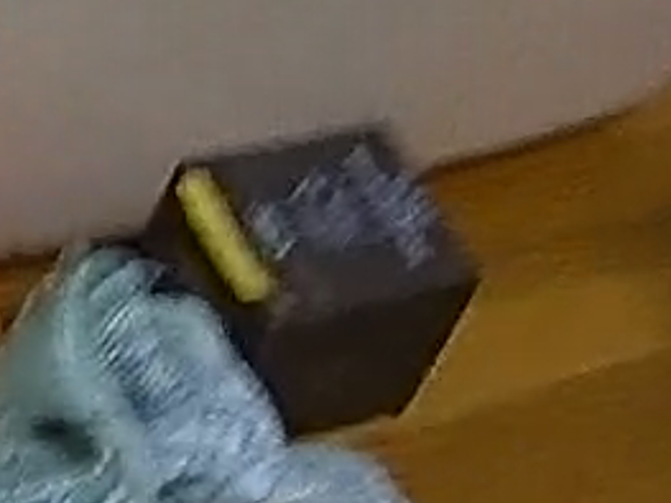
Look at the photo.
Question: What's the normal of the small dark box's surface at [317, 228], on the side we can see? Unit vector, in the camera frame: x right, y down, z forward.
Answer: x=0.35, y=-0.65, z=-0.67

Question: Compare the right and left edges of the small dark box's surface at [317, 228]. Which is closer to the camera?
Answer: Left

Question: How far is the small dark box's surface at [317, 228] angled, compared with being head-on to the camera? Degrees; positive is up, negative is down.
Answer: 45

